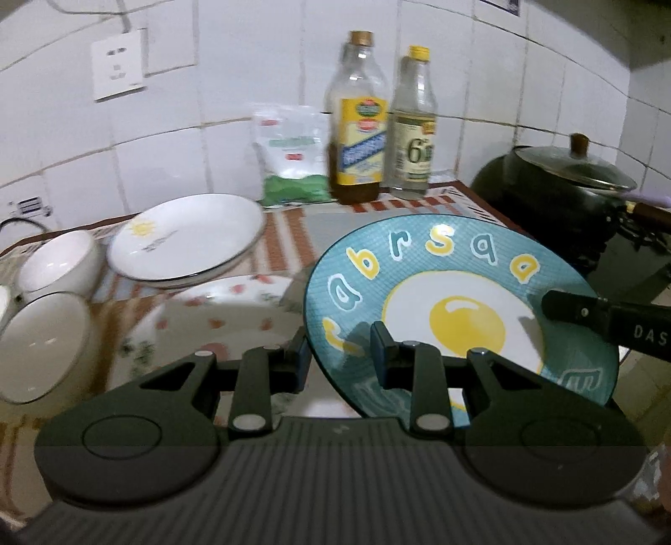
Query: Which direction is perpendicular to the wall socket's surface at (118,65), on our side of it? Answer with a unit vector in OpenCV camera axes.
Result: [0.29, 0.59, -0.75]
